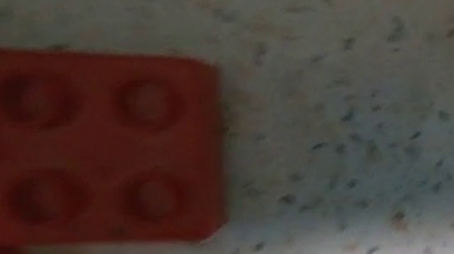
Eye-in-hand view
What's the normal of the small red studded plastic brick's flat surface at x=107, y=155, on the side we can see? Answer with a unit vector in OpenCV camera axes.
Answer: x=-0.10, y=-0.01, z=-0.99
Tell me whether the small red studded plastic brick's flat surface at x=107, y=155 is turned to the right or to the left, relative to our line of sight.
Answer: left
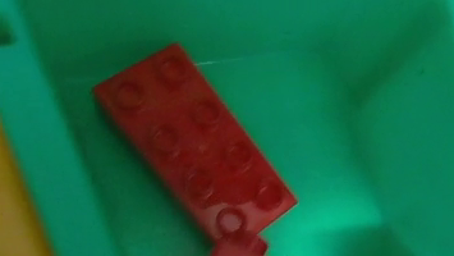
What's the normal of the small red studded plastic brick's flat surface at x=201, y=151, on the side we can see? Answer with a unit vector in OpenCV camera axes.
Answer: x=0.16, y=-0.34, z=-0.93
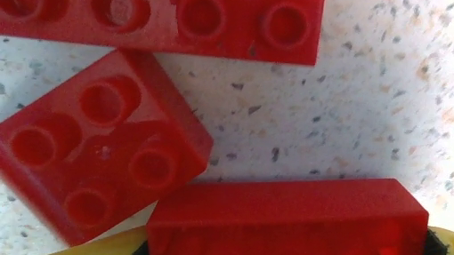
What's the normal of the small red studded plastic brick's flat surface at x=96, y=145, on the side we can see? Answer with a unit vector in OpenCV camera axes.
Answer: x=-0.06, y=0.23, z=-0.97
